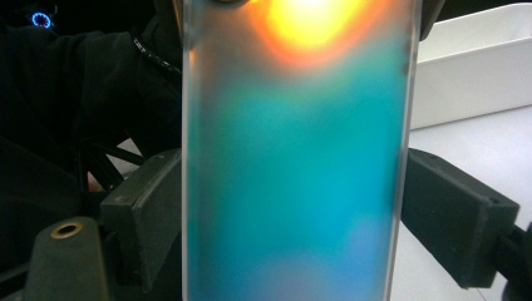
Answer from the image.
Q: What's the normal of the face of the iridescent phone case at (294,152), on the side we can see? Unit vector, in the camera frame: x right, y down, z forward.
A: [0.05, 0.15, -0.99]
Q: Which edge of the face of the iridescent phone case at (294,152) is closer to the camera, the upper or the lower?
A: The upper edge
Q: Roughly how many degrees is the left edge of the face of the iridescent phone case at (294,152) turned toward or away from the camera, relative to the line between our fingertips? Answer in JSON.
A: {"direction": "toward", "degrees": 2}
